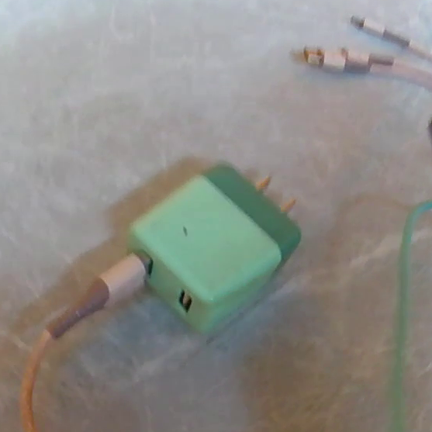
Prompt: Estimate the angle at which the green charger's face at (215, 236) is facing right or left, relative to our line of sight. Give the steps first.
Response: Normal (right, down, forward): (0.16, -0.49, -0.86)
Result: right by 10 deg

